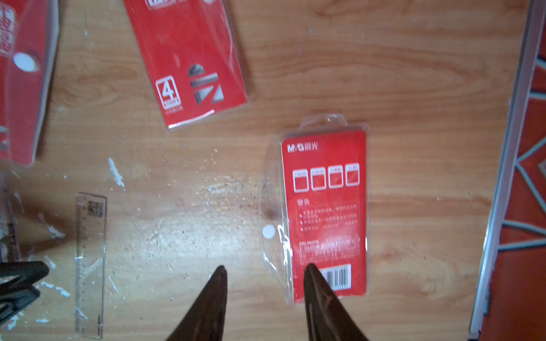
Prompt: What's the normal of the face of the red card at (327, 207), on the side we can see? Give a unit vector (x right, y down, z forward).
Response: [0.08, 0.20, -0.98]

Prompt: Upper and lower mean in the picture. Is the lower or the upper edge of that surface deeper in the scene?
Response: lower

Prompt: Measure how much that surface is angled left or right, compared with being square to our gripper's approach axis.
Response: 3 deg right

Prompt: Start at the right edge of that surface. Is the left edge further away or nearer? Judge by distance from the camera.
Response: nearer

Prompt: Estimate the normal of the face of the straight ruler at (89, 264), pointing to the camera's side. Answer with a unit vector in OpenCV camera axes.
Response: [0.03, 0.20, -0.98]

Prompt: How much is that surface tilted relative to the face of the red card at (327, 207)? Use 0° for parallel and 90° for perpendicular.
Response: 3 deg

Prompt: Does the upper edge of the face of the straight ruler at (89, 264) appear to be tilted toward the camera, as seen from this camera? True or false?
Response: true

